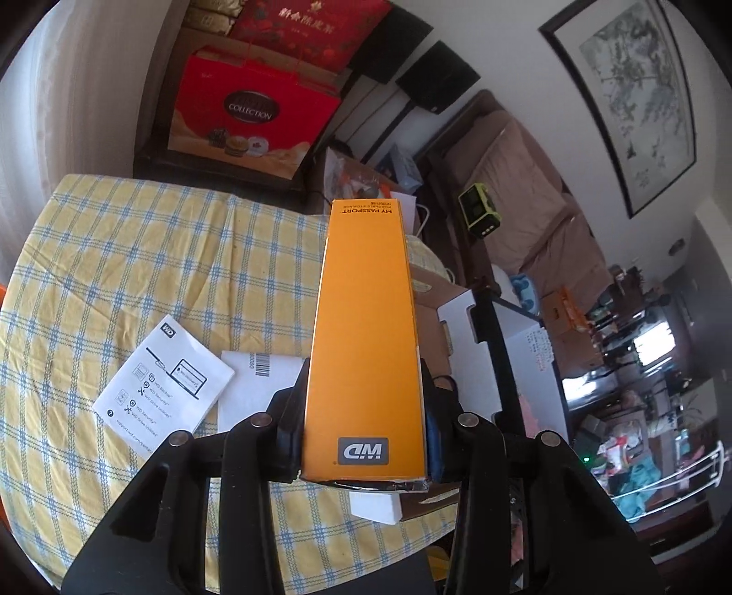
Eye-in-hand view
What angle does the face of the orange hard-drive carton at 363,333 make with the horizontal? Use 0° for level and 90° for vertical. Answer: 35°
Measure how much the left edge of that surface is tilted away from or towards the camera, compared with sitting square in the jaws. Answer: away by 1°
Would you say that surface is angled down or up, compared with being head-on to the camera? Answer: up
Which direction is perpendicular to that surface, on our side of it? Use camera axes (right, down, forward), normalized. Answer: [0.00, -0.67, -0.74]
